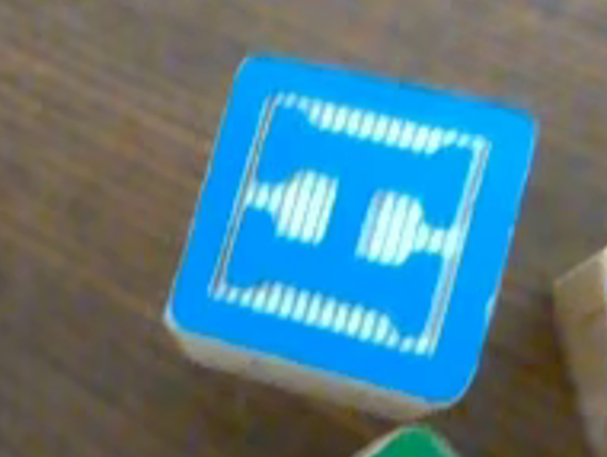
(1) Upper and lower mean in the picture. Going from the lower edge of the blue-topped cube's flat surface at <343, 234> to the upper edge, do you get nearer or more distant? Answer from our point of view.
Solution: more distant
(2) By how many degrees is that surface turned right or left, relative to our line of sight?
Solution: 3° right
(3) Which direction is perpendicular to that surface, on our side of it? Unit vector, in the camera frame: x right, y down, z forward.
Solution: x=0.02, y=-0.21, z=-0.98
